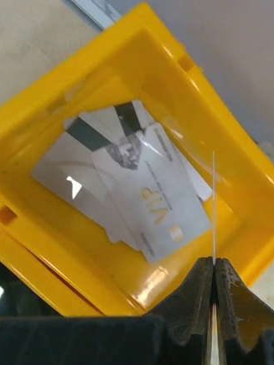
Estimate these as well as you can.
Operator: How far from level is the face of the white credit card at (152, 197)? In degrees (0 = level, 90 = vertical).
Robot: 2°
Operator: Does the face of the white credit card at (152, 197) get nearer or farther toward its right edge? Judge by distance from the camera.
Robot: farther
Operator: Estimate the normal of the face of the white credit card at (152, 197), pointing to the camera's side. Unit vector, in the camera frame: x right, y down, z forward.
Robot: (0.22, -0.06, -0.97)
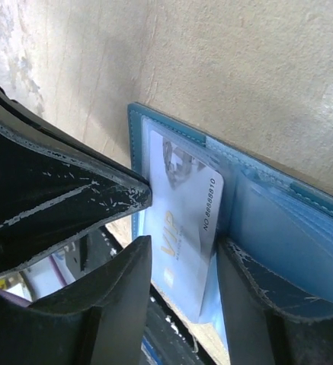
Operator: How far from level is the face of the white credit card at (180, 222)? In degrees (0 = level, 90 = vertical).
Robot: 3°
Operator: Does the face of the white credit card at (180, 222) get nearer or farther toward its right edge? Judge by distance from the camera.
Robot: nearer
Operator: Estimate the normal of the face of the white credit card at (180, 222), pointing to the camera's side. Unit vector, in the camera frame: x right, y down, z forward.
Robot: (-0.79, 0.28, -0.55)
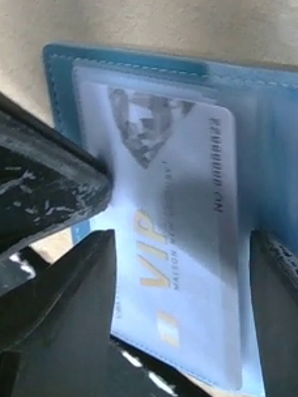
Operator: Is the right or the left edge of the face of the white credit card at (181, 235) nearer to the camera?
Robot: right
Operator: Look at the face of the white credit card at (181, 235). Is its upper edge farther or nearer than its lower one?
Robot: nearer
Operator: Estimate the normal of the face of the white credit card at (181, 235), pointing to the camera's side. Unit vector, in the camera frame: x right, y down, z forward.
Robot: (-0.60, 0.40, -0.69)
